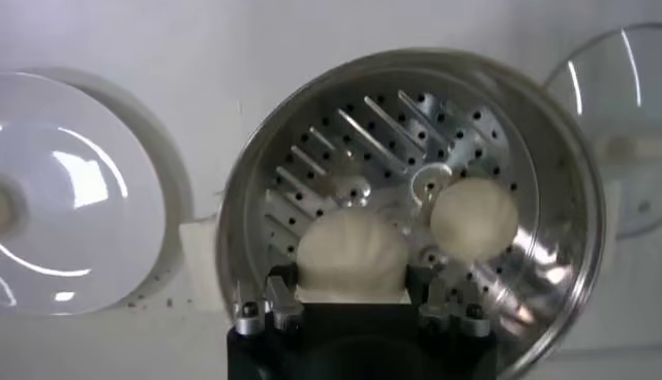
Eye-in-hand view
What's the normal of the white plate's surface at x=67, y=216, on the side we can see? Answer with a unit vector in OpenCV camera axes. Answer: (0.00, 0.23, -0.97)
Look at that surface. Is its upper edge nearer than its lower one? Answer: Yep
